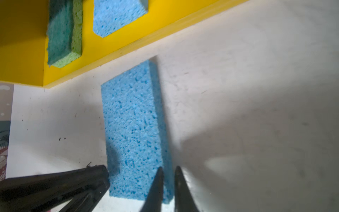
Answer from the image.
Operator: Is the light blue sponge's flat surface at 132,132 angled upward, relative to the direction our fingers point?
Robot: Yes.
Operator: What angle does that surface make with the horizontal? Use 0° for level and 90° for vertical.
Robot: 0 degrees.
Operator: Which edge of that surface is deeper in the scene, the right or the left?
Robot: The left edge.
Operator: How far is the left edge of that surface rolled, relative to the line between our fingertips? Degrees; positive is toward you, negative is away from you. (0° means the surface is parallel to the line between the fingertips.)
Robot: -29
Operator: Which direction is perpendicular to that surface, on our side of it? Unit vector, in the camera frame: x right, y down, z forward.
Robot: (-0.47, -0.05, -0.88)
